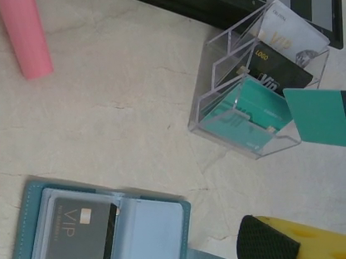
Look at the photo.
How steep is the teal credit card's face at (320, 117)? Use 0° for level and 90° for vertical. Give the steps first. Normal (right, down, forward): [-0.57, 0.64, -0.52]
Up: [0.68, -0.04, -0.73]
Result: 88°
